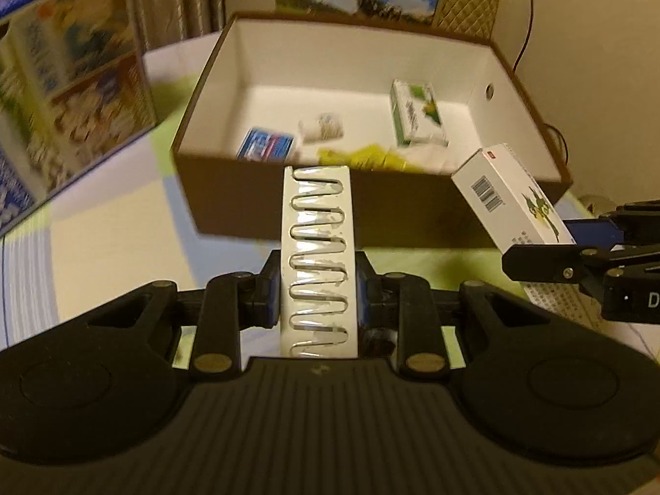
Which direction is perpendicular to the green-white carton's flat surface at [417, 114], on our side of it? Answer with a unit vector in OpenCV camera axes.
[0.10, -0.46, -0.88]

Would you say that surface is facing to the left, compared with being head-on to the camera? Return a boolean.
False

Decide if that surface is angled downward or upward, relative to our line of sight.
Up.

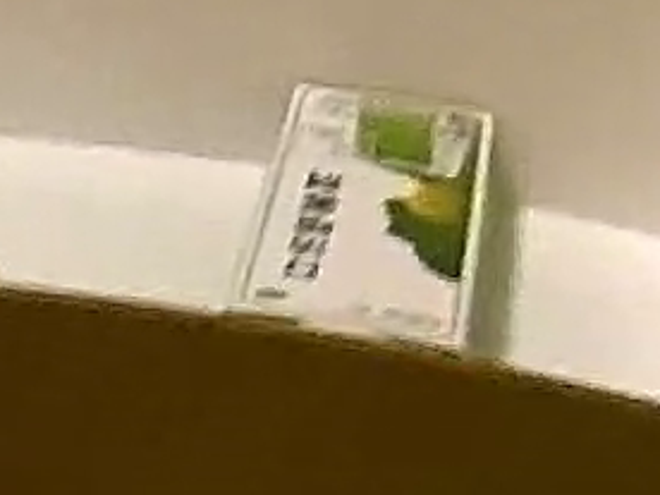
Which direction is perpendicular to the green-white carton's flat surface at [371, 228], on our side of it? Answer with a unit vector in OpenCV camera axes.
[0.04, -0.83, -0.56]

